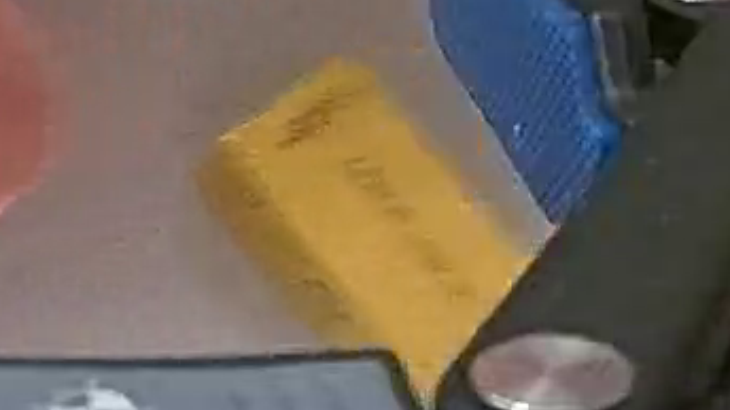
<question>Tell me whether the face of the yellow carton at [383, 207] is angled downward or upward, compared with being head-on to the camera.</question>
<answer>up</answer>
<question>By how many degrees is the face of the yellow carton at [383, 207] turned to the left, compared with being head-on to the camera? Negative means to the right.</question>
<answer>-12</answer>
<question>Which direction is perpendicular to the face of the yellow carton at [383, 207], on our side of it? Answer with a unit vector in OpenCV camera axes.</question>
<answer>(0.19, -0.16, -0.97)</answer>
